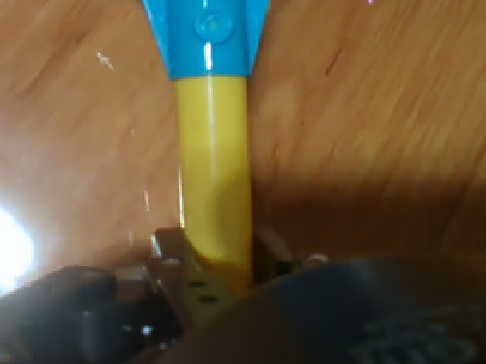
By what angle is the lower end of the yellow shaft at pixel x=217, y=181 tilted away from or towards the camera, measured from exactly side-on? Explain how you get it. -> Ends: lower x=225, y=290; upper x=210, y=76
Axis, upper to lower (right, down, forward): [0.06, 0.99, 0.08]
Result: 5° away
